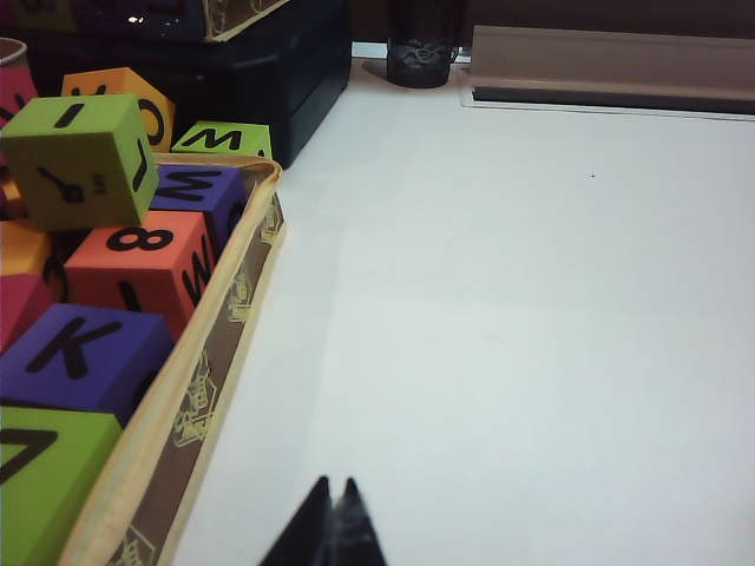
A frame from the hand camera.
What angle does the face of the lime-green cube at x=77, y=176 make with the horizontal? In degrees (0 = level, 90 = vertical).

90°

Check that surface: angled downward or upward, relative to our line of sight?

Down

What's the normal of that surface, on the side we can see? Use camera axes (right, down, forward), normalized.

(0.14, 0.61, -0.78)

